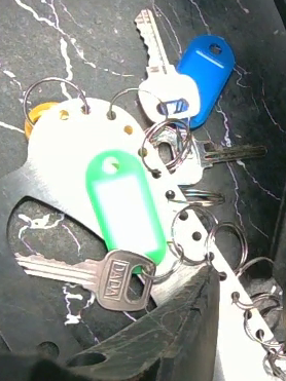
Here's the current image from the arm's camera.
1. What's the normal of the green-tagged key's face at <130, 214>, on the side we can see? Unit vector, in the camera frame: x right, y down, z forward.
(0.14, -0.14, -0.98)
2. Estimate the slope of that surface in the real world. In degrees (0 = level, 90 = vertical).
4 degrees
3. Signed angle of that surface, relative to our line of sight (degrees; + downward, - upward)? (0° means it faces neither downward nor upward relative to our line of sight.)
-5
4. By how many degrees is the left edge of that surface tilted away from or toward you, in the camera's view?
toward me by 7 degrees
